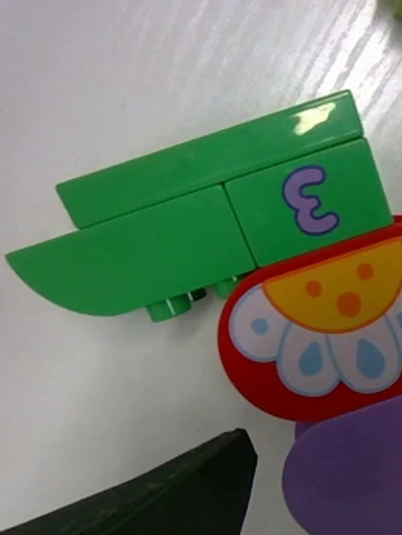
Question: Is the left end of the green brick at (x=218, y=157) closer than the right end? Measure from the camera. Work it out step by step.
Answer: Ends: left (x=66, y=207); right (x=357, y=112)
Axis, right to left (right, down, forward): [-0.90, 0.35, 0.25]
Result: No

